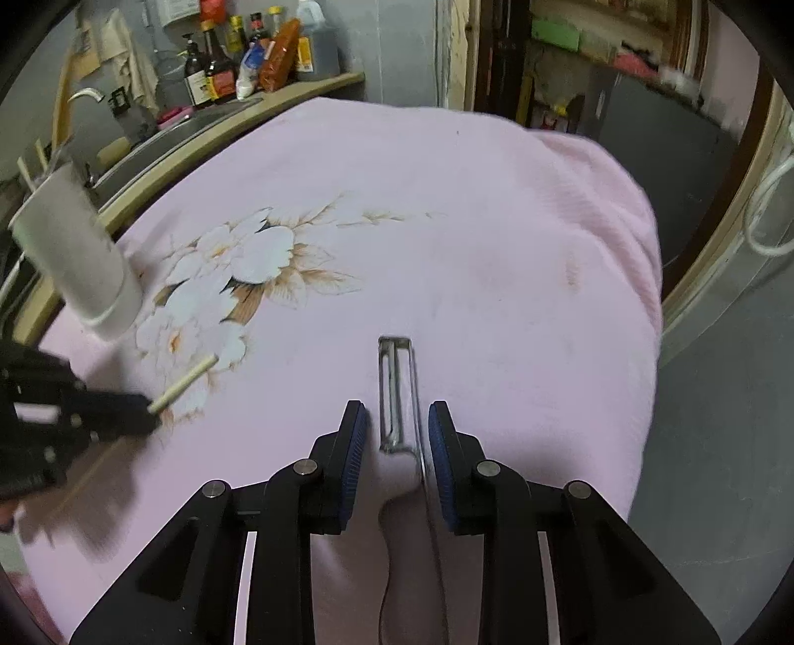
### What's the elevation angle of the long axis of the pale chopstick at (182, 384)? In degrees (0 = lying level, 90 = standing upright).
3 degrees

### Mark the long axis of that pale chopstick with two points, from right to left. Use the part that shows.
(216, 355) and (150, 414)

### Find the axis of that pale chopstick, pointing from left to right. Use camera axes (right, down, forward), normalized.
(0.71, -0.58, 0.39)

